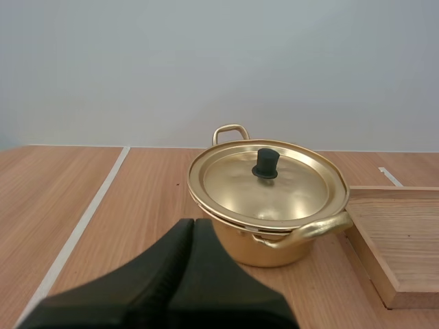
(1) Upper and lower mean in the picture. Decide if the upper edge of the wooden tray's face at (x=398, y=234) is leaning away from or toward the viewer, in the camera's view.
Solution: away from the viewer
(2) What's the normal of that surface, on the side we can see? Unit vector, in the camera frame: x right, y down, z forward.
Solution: [0.03, -0.86, -0.51]
